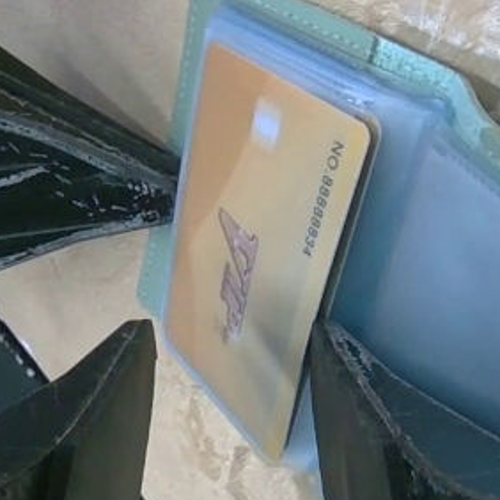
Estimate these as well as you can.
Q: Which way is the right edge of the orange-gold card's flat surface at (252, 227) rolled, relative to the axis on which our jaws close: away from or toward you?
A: toward me
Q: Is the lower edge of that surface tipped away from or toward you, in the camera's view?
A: away from me
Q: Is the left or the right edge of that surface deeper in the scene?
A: the left edge
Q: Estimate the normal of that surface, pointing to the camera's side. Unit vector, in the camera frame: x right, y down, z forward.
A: [-0.77, 0.14, -0.63]
